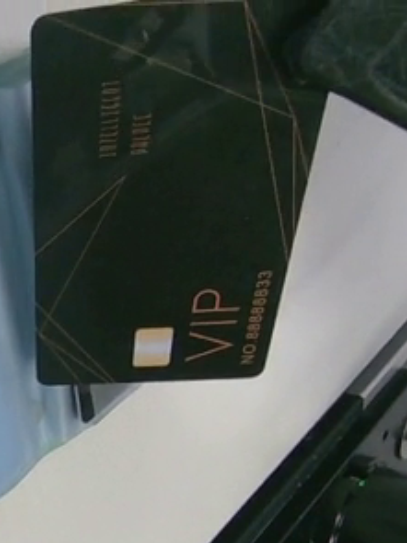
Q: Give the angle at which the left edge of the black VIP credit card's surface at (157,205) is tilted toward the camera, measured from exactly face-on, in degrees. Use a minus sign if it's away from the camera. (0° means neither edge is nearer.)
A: 5
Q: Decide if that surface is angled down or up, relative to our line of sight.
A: Down.
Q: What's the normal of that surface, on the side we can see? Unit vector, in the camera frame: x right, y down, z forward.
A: [0.13, 0.34, -0.93]
